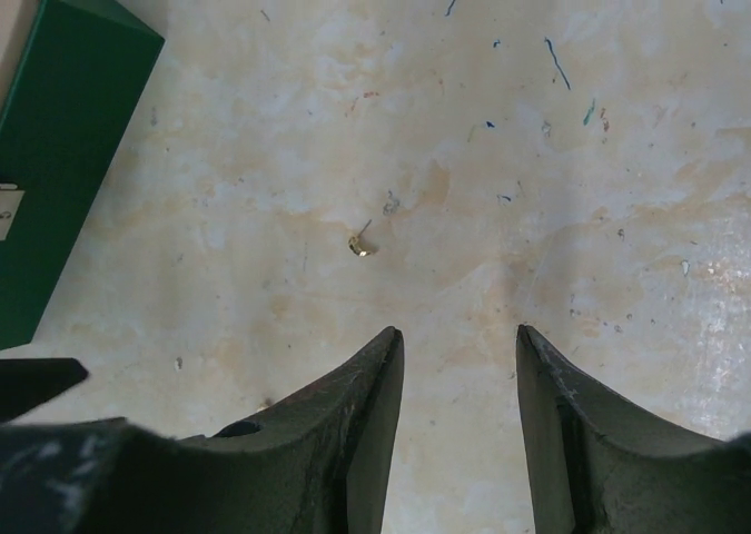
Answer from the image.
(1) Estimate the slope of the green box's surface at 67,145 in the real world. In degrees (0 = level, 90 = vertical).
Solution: 89 degrees.
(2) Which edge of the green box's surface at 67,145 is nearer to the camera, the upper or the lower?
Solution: The upper edge.
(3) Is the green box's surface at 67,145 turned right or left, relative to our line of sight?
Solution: Right.
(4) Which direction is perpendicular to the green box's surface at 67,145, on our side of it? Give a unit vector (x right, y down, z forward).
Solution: (0.75, 0.61, -0.27)
